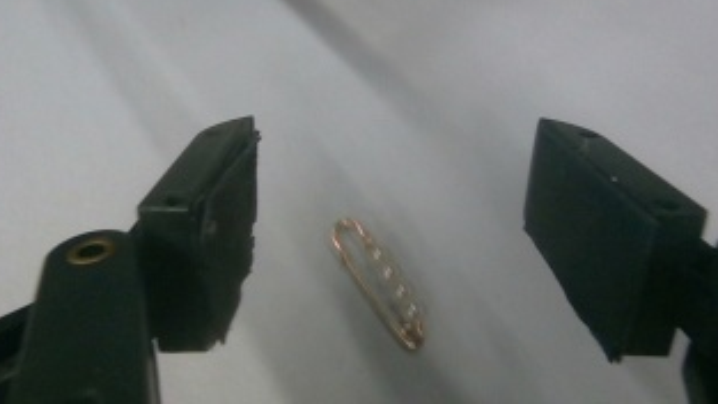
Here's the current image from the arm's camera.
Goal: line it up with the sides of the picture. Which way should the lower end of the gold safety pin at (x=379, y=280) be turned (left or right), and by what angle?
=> Turn it 35° left.
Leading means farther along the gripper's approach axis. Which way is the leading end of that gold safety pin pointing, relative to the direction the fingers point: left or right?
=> Left.
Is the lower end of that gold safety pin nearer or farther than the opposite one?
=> Nearer.
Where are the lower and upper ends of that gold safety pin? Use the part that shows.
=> (x=424, y=344) and (x=338, y=221)
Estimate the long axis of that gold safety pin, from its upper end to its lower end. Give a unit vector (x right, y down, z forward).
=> (0.56, 0.75, -0.35)
